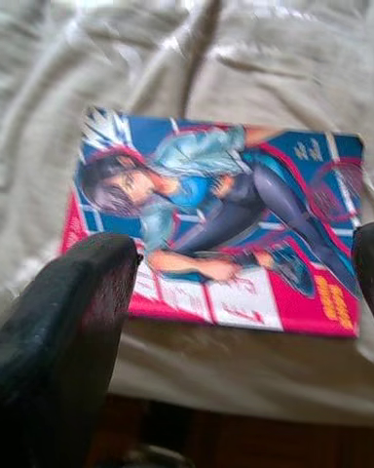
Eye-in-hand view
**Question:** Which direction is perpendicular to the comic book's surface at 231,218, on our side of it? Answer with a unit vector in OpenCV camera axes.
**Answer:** (-0.17, -0.20, -0.97)

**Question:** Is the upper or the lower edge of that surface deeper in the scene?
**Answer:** upper

